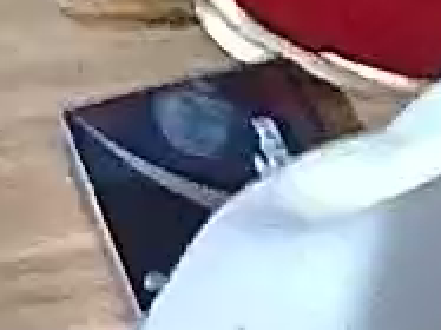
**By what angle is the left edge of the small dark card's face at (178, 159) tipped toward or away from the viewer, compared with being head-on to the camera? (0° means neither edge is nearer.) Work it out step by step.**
Normal (right, down, forward): x=-0.03, y=-0.66, z=-0.75
Result: away from the viewer by 4°

